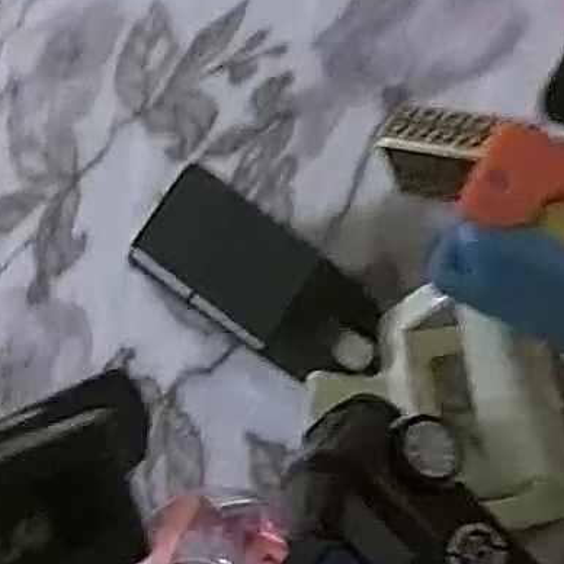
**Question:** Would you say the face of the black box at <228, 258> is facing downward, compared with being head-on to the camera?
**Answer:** No

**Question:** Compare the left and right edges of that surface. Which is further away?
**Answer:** Left

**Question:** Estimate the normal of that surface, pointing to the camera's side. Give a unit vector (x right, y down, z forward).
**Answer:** x=-0.45, y=-0.38, z=-0.81

